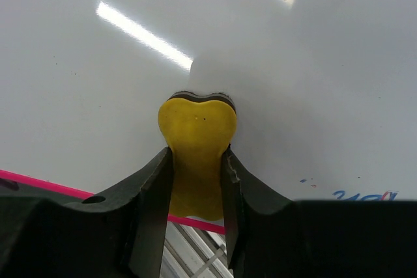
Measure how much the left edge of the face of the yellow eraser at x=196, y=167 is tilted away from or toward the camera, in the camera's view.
6° away from the camera

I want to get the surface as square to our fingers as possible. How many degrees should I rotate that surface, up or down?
turn it 26° down

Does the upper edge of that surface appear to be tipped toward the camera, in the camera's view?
yes

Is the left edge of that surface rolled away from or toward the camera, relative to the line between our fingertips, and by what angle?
2° away from the camera

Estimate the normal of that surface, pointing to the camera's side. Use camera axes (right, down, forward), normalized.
(-0.05, 0.47, -0.88)

